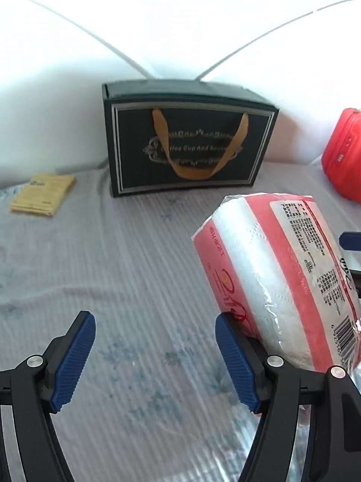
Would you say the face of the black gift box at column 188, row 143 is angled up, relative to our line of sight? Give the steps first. Normal (right, down, forward): x=0.25, y=0.78, z=-0.57
Result: No
